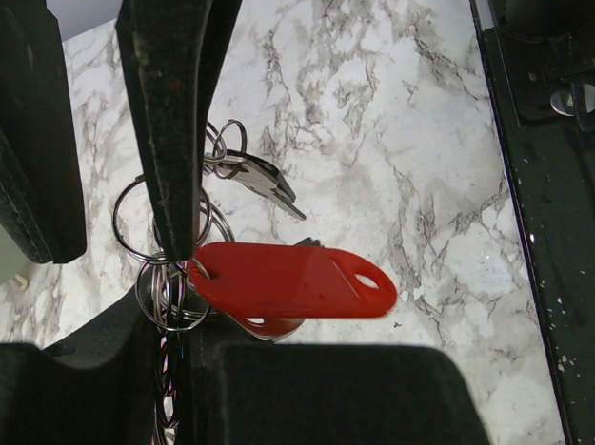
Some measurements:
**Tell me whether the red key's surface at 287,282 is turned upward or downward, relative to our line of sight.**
Upward

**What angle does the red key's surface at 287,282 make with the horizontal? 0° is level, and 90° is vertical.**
39 deg

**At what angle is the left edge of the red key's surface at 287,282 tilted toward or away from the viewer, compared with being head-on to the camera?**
13 deg toward the viewer

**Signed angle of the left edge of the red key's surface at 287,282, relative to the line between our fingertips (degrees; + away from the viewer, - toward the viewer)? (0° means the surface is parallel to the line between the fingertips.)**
-1

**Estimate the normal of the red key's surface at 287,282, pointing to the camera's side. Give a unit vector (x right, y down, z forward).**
[0.17, -0.76, -0.62]

